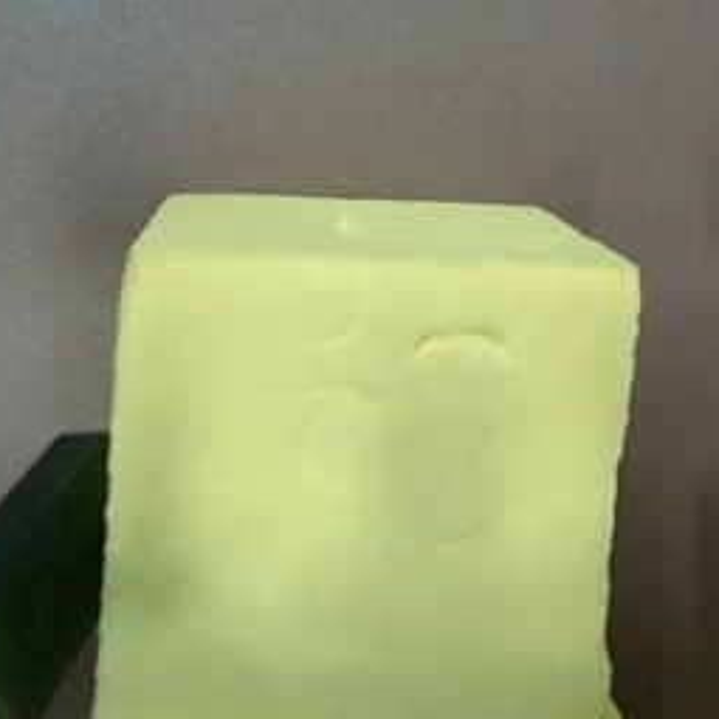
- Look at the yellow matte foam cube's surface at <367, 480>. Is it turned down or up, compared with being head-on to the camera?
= Down
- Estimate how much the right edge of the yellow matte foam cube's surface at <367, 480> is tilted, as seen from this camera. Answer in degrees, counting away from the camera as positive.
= 4
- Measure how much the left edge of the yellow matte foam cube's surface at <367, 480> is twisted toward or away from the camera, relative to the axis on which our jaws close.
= Toward the camera by 10°
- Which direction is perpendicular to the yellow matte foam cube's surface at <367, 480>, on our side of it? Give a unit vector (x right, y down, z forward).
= [0.05, 0.25, -0.97]
